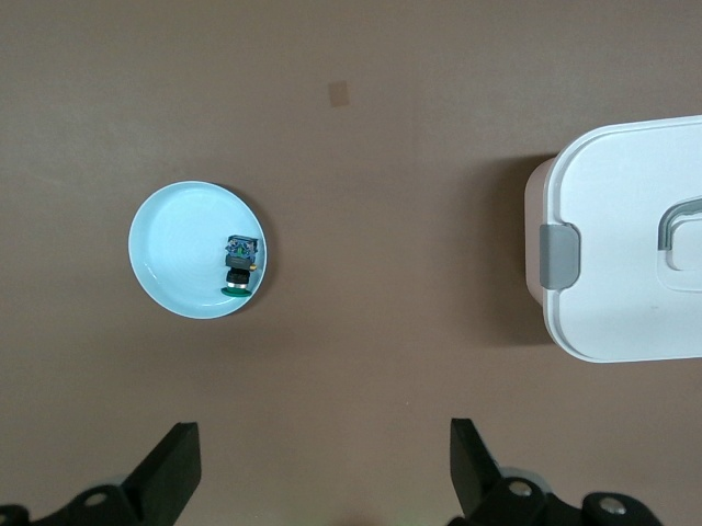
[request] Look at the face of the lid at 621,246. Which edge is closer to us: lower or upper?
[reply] Upper
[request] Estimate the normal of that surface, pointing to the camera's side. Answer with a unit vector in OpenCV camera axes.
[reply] (-0.04, 0.18, -0.98)
